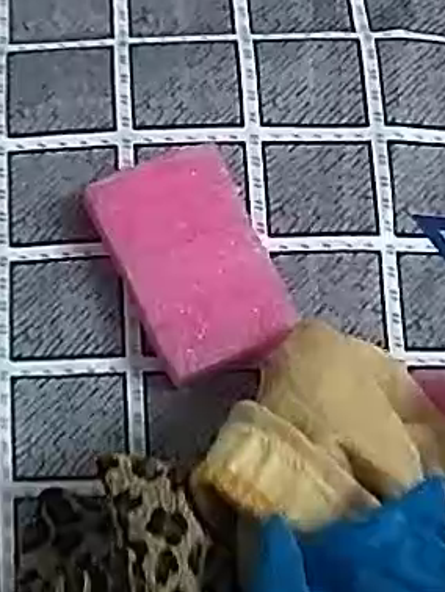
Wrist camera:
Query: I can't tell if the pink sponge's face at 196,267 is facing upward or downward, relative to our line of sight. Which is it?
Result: up
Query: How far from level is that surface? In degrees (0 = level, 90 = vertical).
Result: 5 degrees
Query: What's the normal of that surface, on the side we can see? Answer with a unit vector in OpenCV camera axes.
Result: x=0.05, y=-0.34, z=-0.94
